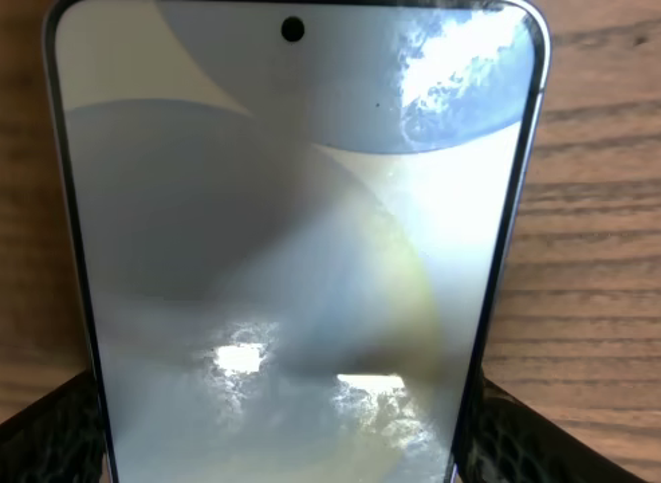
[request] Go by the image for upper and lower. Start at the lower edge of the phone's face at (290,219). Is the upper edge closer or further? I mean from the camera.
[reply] closer
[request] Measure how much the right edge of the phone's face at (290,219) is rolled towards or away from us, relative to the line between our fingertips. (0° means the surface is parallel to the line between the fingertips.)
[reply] towards us by 1°
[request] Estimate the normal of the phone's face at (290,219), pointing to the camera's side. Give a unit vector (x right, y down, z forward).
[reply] [0.07, 0.38, -0.92]
